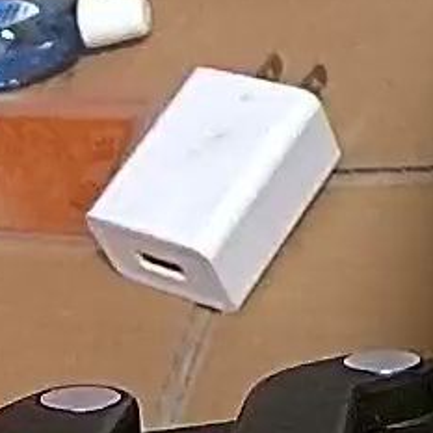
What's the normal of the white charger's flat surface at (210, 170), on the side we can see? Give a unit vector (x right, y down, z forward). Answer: [-0.26, -0.68, -0.69]
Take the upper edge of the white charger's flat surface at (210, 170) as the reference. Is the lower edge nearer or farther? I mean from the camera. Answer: Nearer.
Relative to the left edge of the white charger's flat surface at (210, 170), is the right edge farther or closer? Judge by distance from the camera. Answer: Closer.
